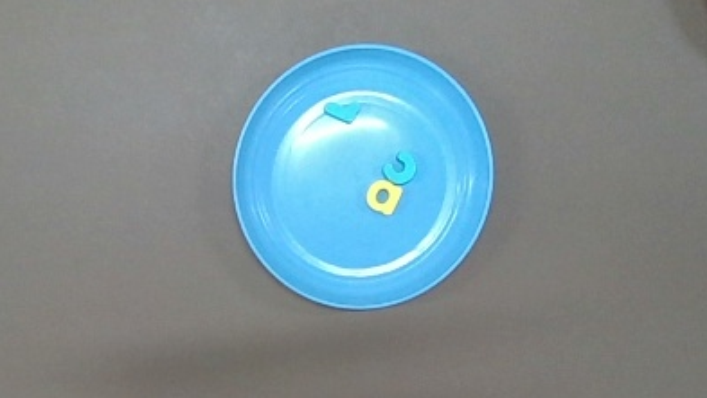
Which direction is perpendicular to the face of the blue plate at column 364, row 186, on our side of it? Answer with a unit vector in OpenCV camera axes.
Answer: (0.11, 0.02, -0.99)
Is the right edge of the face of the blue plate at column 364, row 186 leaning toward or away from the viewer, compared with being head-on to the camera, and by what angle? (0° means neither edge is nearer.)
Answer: 7 degrees away from the viewer.
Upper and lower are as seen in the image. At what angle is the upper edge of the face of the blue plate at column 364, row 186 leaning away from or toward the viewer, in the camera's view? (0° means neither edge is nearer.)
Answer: 0 degrees.
